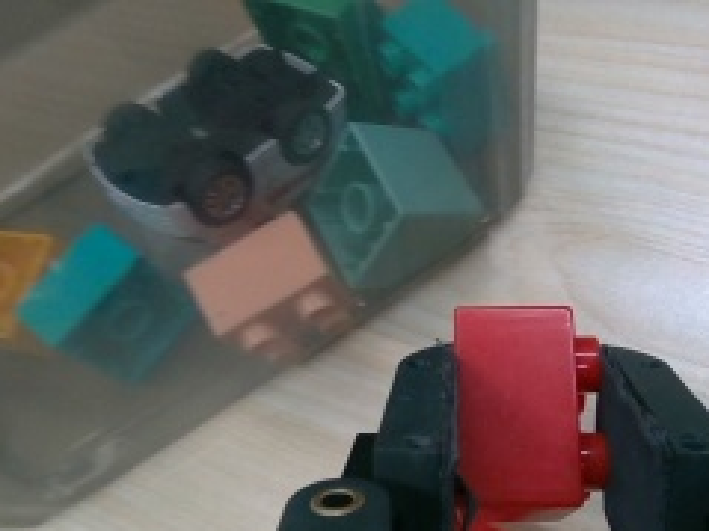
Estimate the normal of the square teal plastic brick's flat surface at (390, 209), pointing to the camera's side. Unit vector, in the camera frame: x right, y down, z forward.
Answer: [0.47, 0.71, -0.52]
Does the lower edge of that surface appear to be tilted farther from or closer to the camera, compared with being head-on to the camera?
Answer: Farther.
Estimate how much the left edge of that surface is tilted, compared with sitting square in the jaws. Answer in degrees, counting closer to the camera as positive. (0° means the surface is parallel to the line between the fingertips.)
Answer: 33
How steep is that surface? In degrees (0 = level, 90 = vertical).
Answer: 86°.
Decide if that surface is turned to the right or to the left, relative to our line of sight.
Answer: Right.
